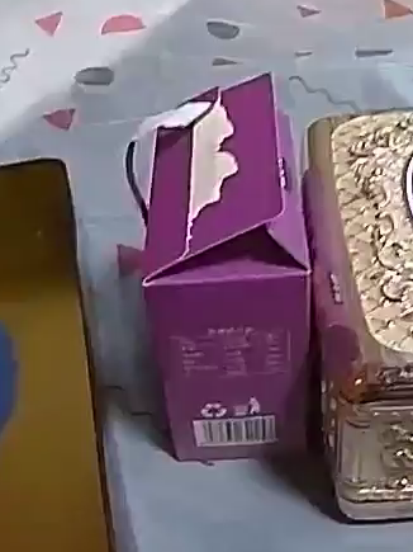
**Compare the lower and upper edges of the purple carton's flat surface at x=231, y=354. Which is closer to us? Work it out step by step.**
Normal (right, down, forward): [0.03, 0.69, -0.73]
Result: Upper.

